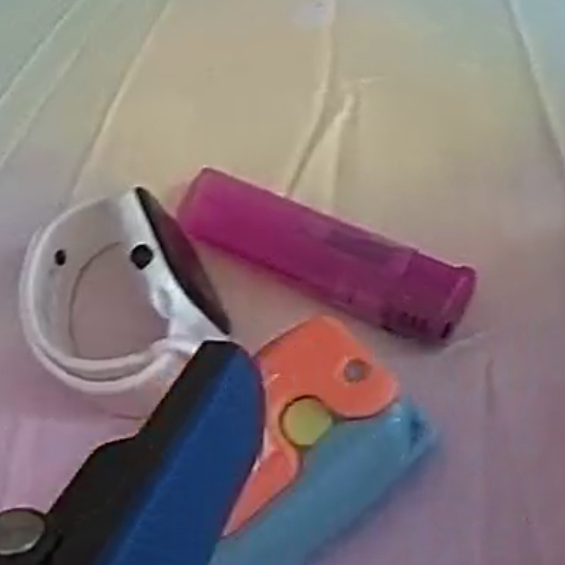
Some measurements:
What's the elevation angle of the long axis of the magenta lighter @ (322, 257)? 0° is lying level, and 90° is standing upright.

0 degrees

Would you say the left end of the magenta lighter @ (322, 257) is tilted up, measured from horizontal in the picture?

Yes

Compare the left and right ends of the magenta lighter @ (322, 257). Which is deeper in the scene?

Left

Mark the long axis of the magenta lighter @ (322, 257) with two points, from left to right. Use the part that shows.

(182, 192) and (465, 318)

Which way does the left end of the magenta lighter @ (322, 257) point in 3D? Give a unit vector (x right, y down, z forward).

x=-0.78, y=-0.36, z=0.50

